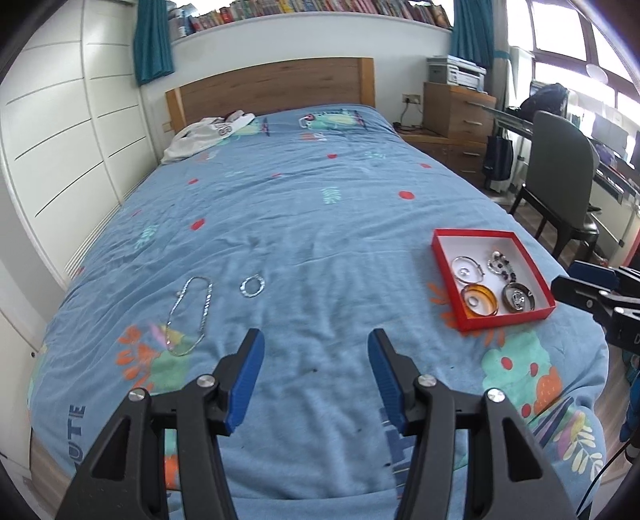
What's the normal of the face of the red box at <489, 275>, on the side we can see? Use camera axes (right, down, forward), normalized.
(-0.12, -0.73, -0.67)

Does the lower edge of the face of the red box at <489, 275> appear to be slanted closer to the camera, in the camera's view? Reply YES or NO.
YES

